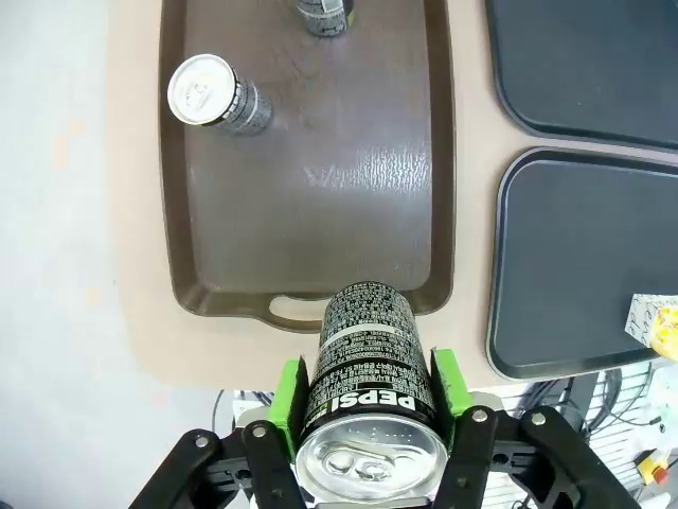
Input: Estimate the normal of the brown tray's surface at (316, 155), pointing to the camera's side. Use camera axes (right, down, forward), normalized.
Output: x=-0.04, y=0.24, z=-0.97
